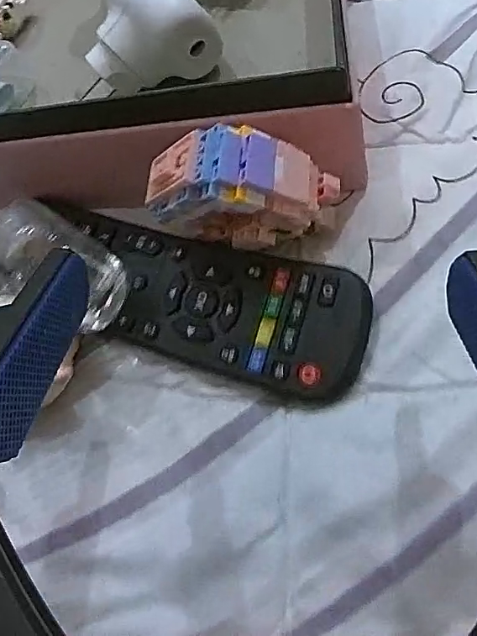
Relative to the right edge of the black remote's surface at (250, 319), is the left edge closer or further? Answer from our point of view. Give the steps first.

Normal (right, down, forward): x=-0.26, y=-0.24, z=-0.93
Result: Further.

